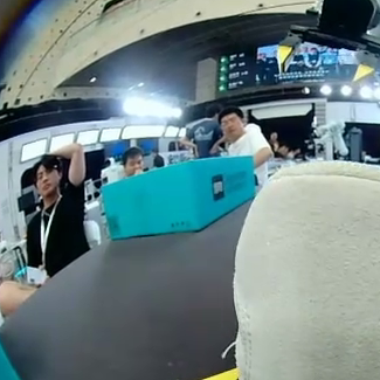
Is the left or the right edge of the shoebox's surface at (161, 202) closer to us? The right edge
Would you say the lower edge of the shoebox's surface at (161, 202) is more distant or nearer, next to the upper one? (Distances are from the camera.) More distant
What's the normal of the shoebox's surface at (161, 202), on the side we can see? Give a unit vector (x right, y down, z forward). x=-0.53, y=0.17, z=-0.83
